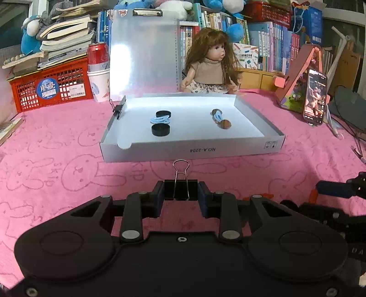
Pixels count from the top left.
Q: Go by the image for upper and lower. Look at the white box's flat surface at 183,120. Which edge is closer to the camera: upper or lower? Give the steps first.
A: Normal (right, down, forward): [0.05, -0.80, -0.60]
Result: the lower edge
